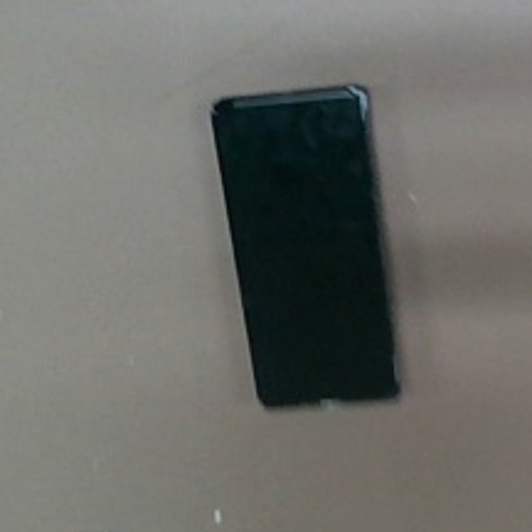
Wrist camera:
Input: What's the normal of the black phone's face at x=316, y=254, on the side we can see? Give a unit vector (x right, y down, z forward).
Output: x=-0.20, y=0.35, z=-0.92
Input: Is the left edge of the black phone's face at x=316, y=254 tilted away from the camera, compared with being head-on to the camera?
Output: Yes
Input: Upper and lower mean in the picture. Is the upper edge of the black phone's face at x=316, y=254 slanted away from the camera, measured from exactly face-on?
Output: No
